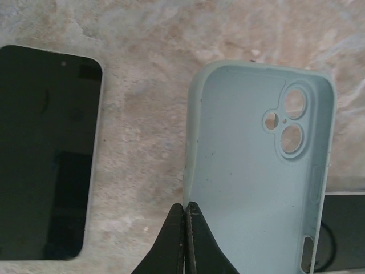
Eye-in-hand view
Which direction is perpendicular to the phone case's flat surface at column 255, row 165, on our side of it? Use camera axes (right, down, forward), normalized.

x=0.23, y=0.08, z=-0.97

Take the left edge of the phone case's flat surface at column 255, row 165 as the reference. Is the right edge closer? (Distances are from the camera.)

No.

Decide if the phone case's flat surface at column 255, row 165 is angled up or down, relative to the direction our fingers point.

Up.

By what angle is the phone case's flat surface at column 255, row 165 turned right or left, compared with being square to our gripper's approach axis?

Right by 15 deg.

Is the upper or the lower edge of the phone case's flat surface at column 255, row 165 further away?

The lower edge.

